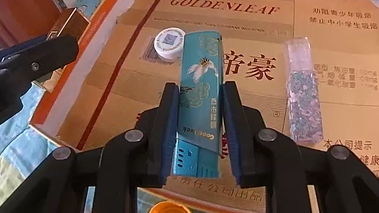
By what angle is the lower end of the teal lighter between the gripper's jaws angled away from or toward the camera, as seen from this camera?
19° toward

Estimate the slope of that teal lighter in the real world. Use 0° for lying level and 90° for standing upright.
6°

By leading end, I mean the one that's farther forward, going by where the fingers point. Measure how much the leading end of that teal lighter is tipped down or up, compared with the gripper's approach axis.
39° up

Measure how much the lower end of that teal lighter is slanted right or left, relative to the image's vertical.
3° left

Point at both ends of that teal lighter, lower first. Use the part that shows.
x=196, y=177 and x=203, y=30

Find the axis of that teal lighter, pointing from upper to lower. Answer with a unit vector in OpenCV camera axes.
(-0.06, 0.95, -0.29)

